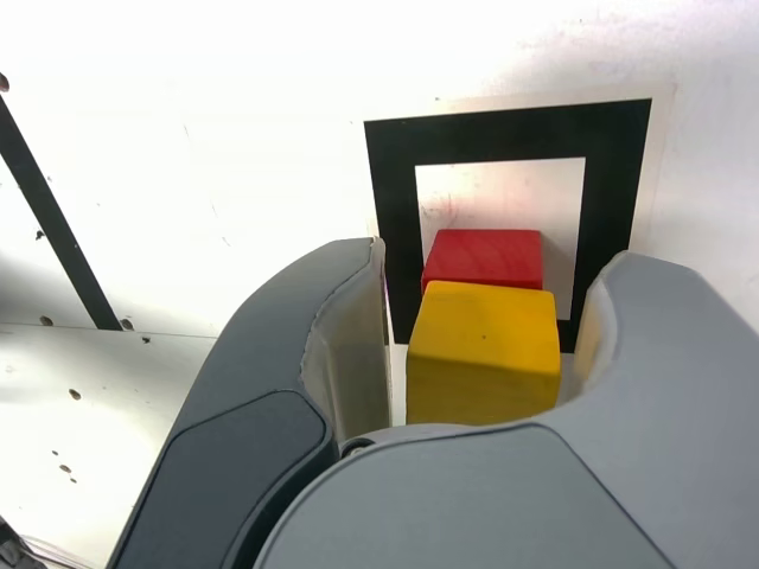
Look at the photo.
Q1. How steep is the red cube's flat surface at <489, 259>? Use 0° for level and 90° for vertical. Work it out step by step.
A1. Normal (right, down, forward): (-0.11, -0.84, -0.54)
Up: (-0.24, 0.52, -0.82)
Result: 88°.

